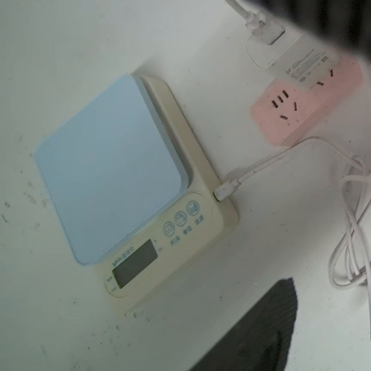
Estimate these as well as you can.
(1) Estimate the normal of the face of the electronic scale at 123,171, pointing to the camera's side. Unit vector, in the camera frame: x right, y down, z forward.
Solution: (-0.71, 0.03, -0.70)
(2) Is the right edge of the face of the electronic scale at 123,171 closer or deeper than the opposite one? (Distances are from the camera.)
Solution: Closer
